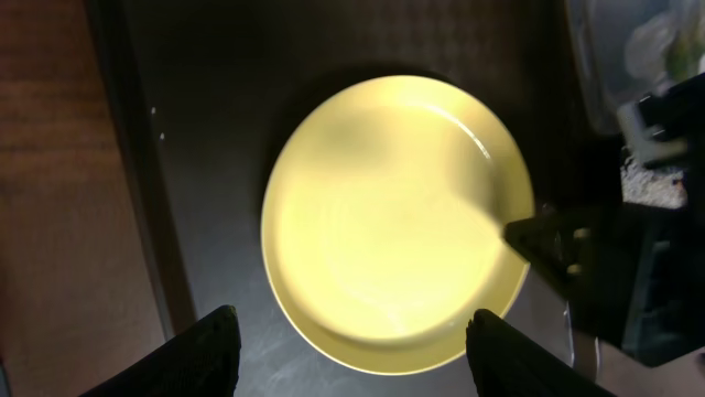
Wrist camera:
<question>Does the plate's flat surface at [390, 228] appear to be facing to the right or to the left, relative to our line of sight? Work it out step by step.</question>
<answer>Normal (right, down, forward): [0.29, 0.06, -0.96]
Result: right</answer>
